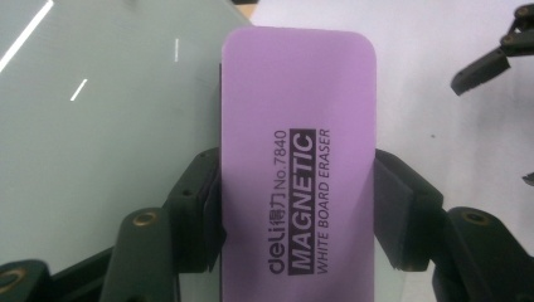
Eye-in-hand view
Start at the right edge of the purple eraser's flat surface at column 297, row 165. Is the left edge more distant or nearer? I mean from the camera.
Nearer.
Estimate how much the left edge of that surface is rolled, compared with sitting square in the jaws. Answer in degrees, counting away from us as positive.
-5
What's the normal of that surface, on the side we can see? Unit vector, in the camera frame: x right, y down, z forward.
[0.08, -0.02, -1.00]
